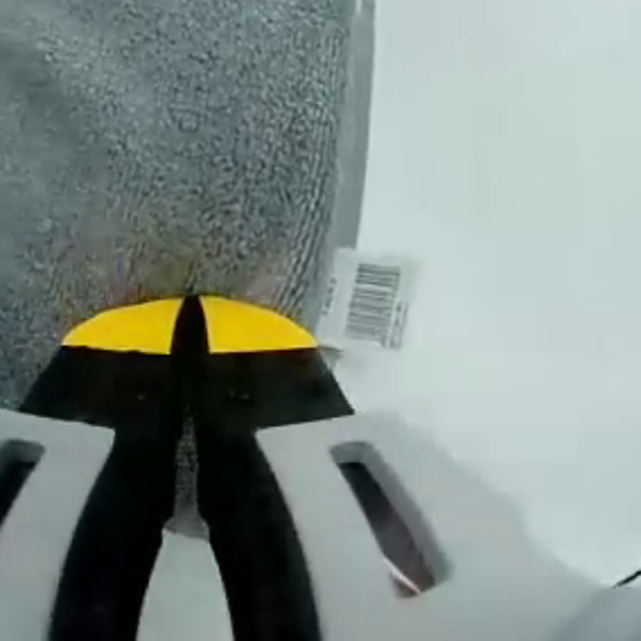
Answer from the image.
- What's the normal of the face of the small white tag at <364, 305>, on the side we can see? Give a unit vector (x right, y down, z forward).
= (0.35, 0.05, -0.93)
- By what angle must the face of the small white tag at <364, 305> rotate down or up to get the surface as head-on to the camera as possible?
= turn it up by 1 deg
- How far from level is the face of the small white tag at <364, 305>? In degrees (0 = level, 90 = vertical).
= 2 deg
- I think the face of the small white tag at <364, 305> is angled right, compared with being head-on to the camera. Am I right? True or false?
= true
